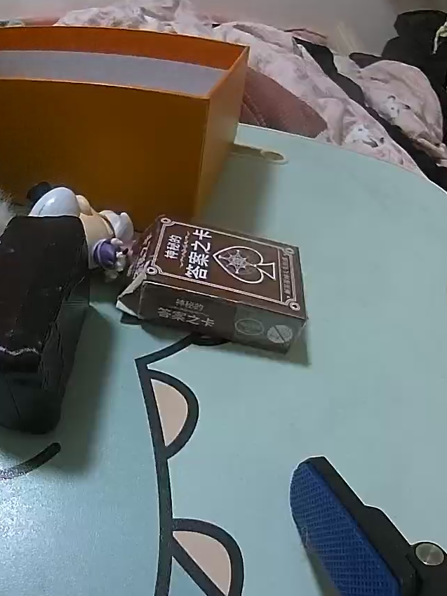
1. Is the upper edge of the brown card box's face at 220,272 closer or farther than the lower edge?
farther
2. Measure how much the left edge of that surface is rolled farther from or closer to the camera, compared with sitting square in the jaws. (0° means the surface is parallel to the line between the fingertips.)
closer to the camera by 1°
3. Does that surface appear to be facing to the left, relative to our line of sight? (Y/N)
N
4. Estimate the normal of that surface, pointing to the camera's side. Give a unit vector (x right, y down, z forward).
[0.23, -0.67, -0.71]
